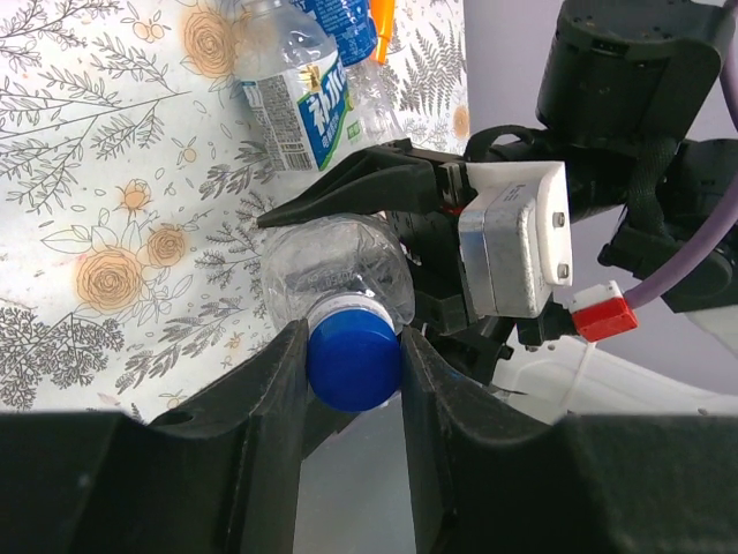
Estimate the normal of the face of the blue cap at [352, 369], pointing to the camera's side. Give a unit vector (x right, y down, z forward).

x=0.14, y=0.19, z=-0.97

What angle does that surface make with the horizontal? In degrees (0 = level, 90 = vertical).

44 degrees

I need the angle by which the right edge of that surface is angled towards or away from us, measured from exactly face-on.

Away from us by 7 degrees

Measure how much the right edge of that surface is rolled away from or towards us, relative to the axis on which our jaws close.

Away from us by 7 degrees

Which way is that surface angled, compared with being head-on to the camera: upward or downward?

Downward

